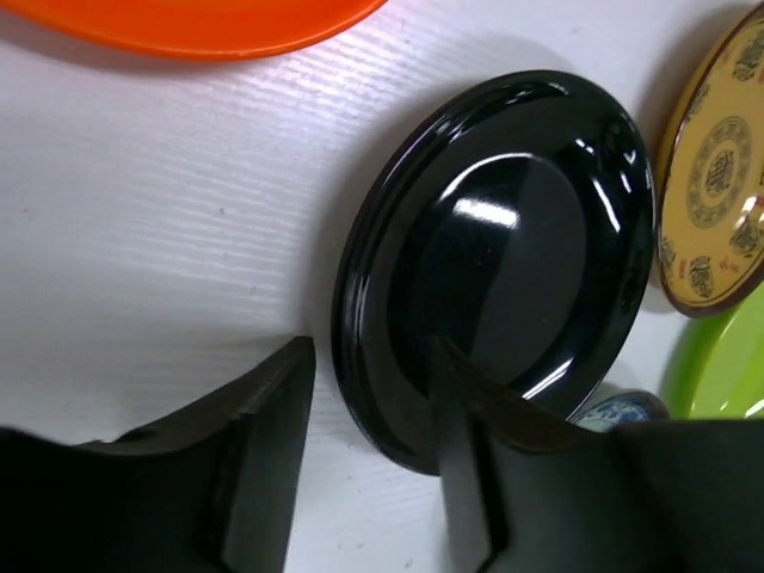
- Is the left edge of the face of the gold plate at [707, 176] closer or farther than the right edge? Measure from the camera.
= Closer.
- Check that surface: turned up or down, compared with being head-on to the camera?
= Down.
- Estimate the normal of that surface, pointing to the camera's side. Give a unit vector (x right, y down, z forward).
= (0.49, 0.30, -0.82)
